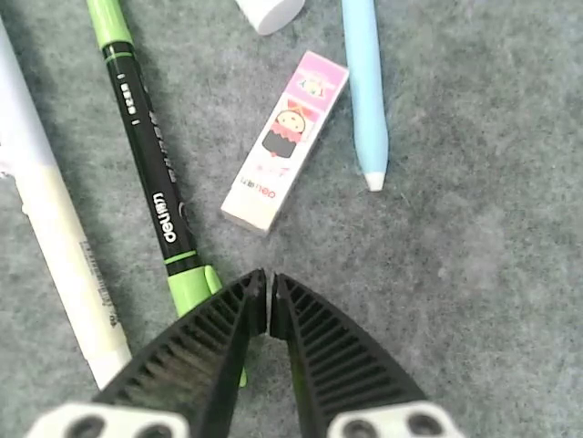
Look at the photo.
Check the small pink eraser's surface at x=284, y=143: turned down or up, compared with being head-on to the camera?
up
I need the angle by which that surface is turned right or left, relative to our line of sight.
right by 4°
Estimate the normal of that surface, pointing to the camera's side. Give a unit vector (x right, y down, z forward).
[0.08, -0.13, -0.99]
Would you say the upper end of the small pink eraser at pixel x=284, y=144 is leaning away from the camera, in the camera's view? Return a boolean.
true
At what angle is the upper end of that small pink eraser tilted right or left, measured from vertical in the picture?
right by 29°
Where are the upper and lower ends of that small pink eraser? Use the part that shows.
x=331, y=59 and x=240, y=224
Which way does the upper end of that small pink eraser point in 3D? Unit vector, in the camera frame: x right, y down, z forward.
[0.46, -0.87, 0.15]
